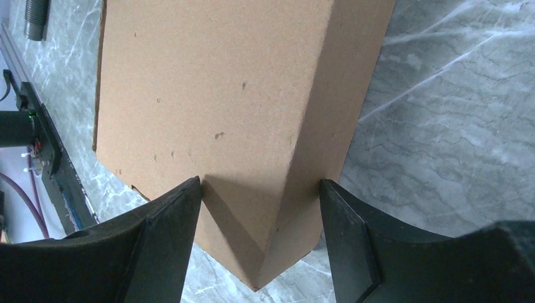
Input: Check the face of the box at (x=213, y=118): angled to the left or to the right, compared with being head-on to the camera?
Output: To the left.
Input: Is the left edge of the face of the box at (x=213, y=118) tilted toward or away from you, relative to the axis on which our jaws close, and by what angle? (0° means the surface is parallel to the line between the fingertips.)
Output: 35 degrees away from me.
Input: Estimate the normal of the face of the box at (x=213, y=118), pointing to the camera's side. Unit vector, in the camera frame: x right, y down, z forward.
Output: x=-0.60, y=0.05, z=-0.80
